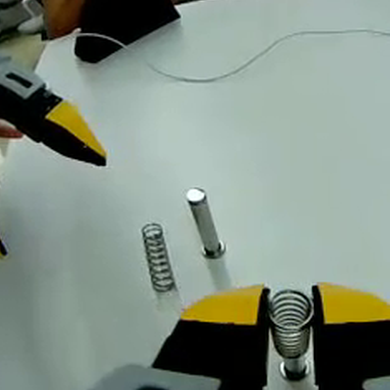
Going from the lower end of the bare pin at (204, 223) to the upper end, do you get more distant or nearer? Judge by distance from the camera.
nearer
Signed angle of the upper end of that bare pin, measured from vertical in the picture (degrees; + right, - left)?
-18
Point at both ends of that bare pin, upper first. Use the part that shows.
(193, 188) and (216, 258)
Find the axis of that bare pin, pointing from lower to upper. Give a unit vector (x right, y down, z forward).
[-0.20, -0.68, -0.70]
